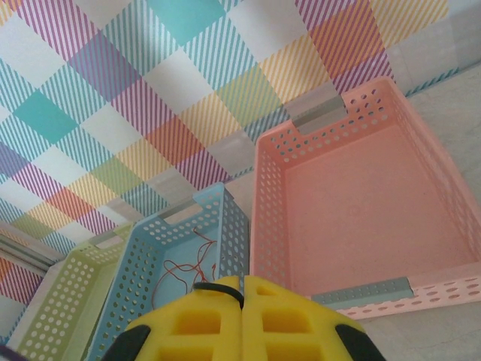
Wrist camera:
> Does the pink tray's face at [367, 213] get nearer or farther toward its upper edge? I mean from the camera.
farther
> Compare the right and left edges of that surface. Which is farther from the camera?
the left edge
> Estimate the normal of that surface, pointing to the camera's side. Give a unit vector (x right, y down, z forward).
[-0.56, -0.61, -0.56]
